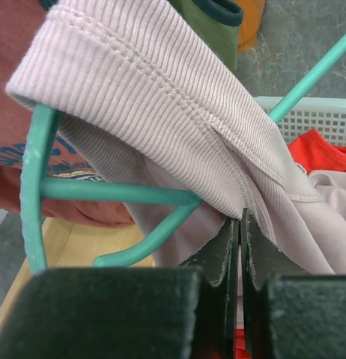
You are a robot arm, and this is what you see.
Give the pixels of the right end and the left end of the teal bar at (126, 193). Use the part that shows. (198, 199) and (41, 186)
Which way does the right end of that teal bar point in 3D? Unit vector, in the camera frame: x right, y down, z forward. x=0.87, y=0.11, z=0.48
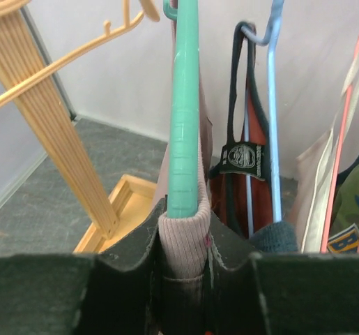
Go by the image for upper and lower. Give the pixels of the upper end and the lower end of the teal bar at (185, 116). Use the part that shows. (189, 0) and (182, 218)
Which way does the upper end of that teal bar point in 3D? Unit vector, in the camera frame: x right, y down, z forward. x=0.03, y=-0.94, z=0.33
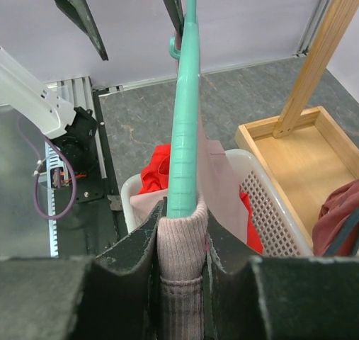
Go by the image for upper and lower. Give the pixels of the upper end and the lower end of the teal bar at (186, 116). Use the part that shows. (193, 0) and (179, 218)
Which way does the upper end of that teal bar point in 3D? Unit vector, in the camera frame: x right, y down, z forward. x=0.06, y=-0.81, z=0.59
